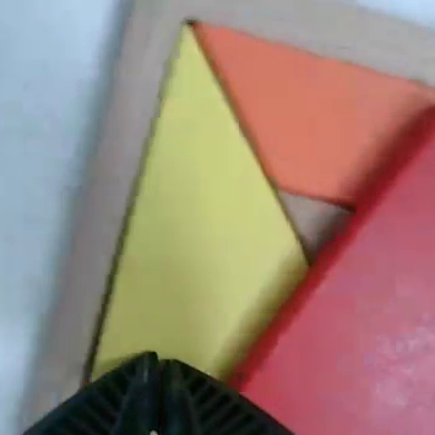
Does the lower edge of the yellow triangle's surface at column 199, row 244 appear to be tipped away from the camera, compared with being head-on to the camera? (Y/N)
Y
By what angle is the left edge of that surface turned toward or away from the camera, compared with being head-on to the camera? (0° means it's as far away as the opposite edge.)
away by 3°
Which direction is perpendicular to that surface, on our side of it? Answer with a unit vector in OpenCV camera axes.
x=-0.01, y=0.22, z=-0.97
